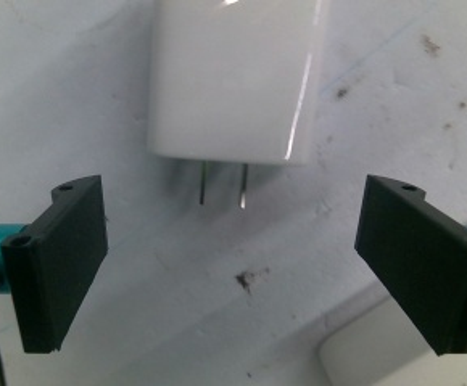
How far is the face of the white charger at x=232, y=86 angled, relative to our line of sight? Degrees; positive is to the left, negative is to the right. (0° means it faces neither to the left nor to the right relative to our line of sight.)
-2
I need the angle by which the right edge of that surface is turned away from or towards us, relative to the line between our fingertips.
3° towards us
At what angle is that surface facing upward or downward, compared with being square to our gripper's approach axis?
7° upward
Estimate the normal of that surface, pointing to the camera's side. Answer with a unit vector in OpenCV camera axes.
[0.04, 0.19, -0.98]
